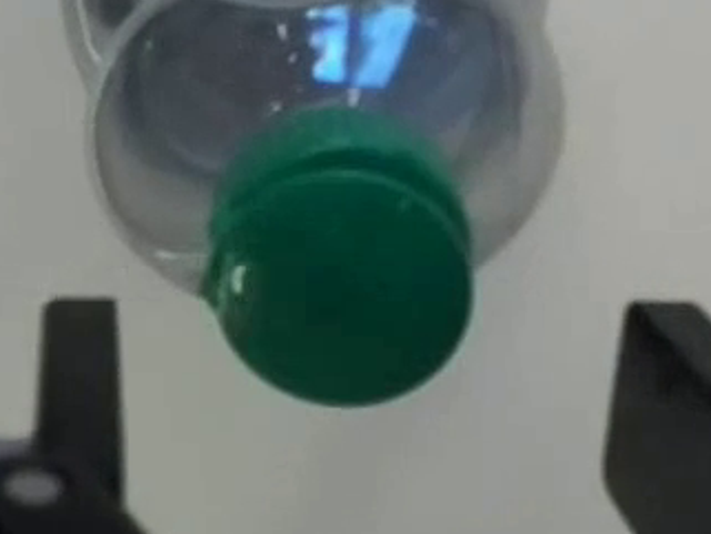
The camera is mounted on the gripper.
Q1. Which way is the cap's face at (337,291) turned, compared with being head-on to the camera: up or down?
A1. Down.

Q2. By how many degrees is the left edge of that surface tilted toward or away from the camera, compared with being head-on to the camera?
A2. 4 deg toward the camera.

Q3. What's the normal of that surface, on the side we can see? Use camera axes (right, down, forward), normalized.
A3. (0.08, 0.37, -0.92)

